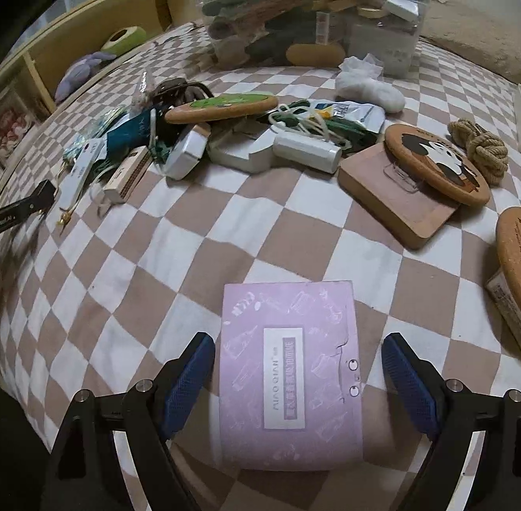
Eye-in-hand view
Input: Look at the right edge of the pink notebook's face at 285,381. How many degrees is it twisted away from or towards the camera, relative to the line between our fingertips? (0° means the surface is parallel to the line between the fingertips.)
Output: Towards the camera by 2 deg
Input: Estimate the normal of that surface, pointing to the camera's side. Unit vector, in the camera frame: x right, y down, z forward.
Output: (-0.17, -0.47, -0.87)
